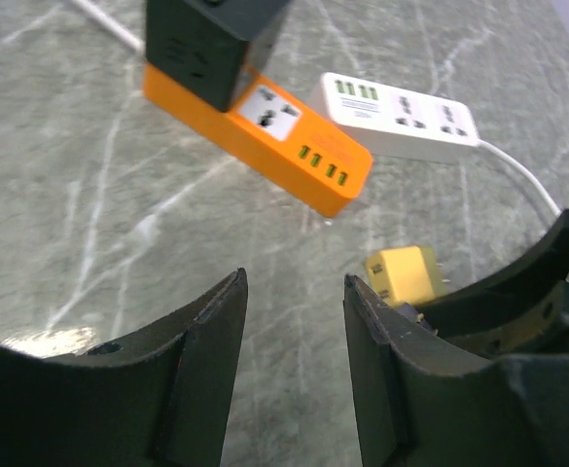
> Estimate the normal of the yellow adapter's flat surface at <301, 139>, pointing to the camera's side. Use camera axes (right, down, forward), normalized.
x=0.37, y=-0.36, z=-0.86
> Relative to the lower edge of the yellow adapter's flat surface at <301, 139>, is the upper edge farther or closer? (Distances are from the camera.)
Farther.
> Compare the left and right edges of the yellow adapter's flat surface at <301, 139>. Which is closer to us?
Left.
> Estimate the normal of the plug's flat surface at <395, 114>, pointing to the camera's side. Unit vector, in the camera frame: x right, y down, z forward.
x=0.37, y=-0.36, z=-0.86
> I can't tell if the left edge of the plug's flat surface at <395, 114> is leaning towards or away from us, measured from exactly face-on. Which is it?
Towards.
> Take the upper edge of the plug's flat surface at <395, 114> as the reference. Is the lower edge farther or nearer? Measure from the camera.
Nearer.
